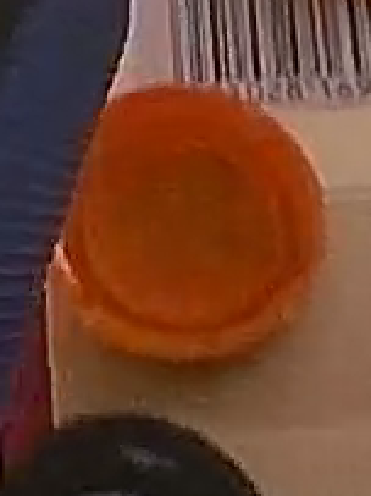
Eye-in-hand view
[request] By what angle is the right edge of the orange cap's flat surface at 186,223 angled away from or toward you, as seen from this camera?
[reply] 3° away from me.
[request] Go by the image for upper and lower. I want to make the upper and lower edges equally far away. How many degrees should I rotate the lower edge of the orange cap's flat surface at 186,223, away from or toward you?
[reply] Turn it 1° away from me.
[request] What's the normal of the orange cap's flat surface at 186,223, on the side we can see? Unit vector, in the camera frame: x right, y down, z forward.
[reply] [0.05, 0.00, -1.00]
